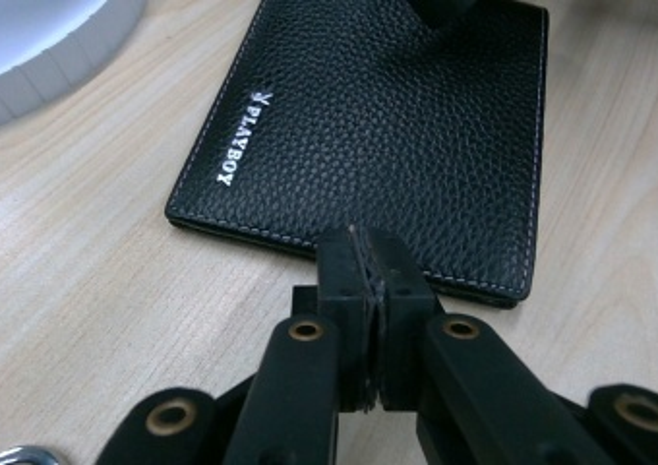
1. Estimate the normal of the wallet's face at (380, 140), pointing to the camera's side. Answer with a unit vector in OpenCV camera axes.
x=0.05, y=-0.40, z=-0.91
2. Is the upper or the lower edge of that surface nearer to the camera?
lower
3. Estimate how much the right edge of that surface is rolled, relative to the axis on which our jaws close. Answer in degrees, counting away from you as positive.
2
